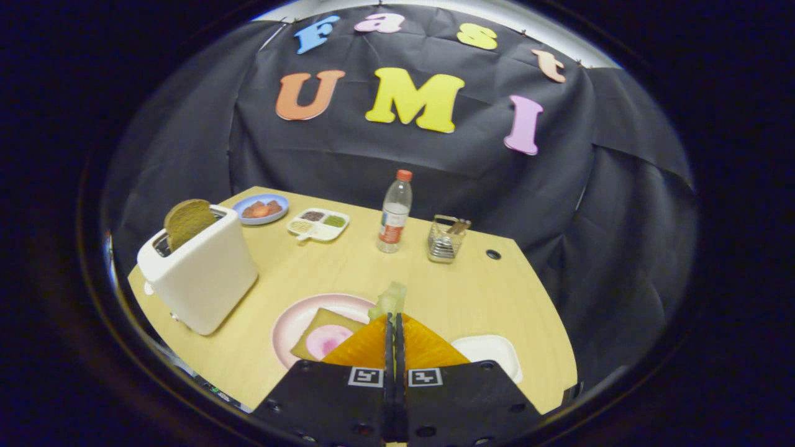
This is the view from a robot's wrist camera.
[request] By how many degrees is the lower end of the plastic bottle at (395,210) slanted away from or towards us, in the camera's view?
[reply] away by 19°
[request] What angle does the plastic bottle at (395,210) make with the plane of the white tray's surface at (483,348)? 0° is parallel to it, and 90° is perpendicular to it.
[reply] 81°
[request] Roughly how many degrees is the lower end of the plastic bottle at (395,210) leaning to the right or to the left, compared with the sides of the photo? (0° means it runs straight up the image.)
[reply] left by 12°
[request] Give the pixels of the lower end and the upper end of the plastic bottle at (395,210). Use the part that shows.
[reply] (387,251) and (405,170)
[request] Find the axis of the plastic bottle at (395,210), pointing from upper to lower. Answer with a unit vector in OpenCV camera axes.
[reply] [-0.18, 0.91, 0.38]
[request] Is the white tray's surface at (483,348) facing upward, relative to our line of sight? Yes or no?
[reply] yes
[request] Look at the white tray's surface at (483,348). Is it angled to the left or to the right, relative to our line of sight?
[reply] right
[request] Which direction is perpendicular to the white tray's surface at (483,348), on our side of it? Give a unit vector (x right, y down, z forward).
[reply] [0.12, -0.85, -0.51]
